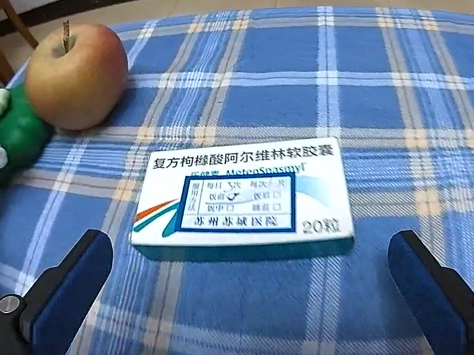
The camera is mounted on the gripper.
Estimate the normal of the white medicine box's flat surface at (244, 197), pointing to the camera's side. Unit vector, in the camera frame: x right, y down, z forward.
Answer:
[-0.19, -0.55, -0.81]
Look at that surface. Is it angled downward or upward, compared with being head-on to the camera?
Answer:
upward
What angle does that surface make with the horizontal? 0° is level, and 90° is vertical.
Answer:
1°
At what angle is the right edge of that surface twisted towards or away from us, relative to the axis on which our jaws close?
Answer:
towards us by 9°
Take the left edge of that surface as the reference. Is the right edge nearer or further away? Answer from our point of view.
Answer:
nearer
